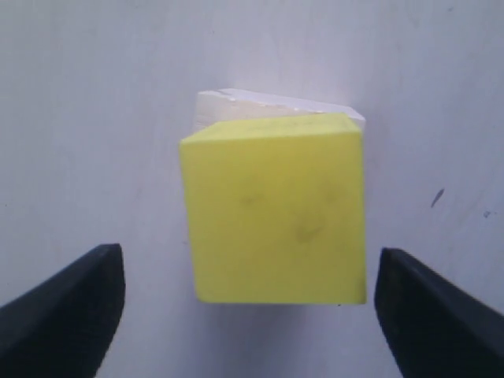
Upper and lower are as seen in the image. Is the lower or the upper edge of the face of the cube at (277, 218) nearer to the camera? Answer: Upper
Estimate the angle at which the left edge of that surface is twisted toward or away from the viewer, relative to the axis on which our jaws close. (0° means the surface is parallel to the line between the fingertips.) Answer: Away by 6°
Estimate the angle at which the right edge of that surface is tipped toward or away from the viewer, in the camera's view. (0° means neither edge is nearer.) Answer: Toward by 3°
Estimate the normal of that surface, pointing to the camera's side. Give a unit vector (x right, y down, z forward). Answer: x=-0.10, y=0.27, z=-0.96
